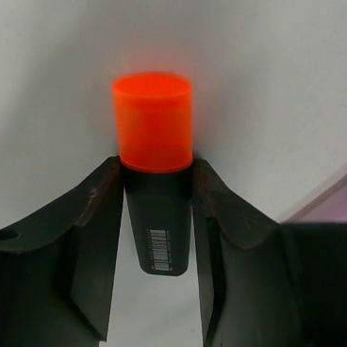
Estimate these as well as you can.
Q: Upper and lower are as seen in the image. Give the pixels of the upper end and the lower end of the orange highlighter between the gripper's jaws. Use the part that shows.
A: column 146, row 72 and column 169, row 276
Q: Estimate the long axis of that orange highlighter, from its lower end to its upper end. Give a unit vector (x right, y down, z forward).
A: x=-0.06, y=-0.74, z=-0.67
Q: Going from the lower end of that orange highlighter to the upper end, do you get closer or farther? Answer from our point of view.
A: Closer
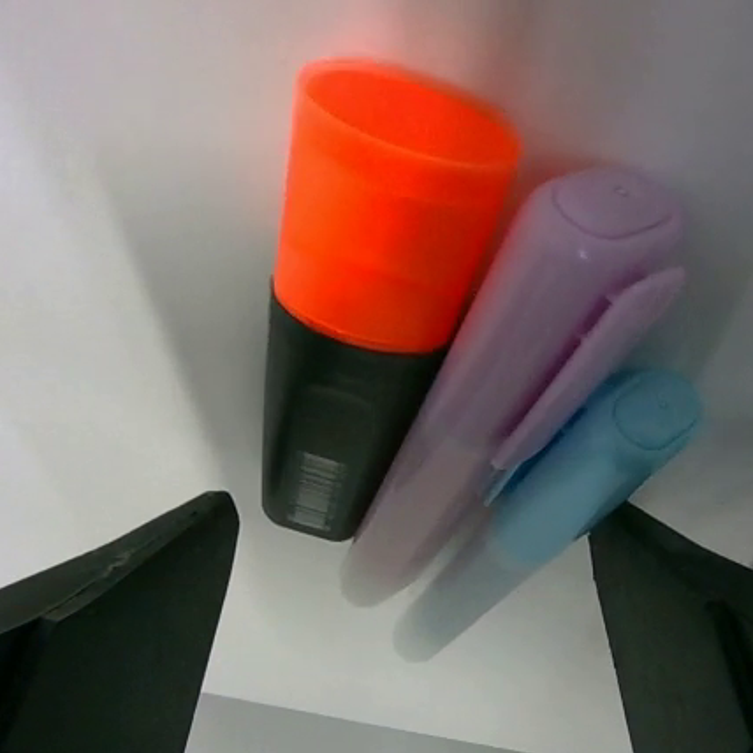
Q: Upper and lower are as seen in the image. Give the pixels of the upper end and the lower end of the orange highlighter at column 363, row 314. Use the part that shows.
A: column 426, row 76 and column 305, row 534
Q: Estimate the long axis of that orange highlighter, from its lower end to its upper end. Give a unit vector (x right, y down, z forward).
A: x=0.21, y=-0.66, z=-0.72
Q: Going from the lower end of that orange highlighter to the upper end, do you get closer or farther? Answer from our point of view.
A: Closer
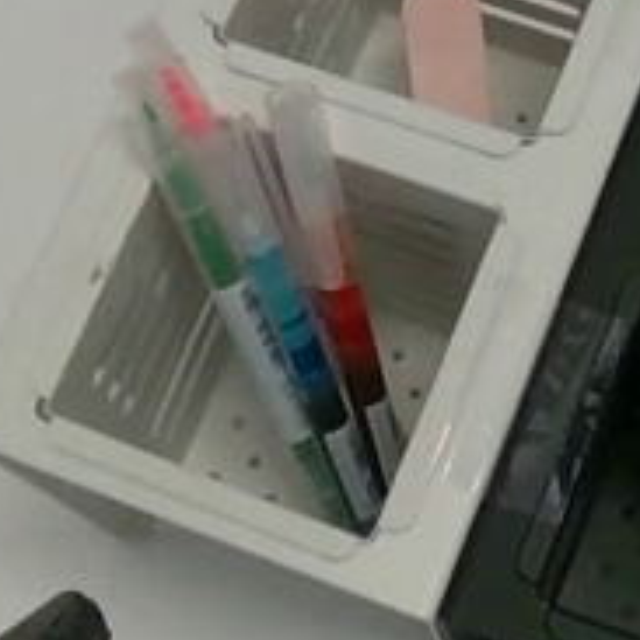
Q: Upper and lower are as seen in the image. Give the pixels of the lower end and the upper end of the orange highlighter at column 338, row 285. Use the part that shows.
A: column 392, row 480 and column 282, row 85
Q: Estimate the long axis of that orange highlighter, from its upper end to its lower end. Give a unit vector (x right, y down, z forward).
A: x=0.22, y=0.75, z=0.63
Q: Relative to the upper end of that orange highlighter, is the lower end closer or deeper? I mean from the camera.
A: Deeper
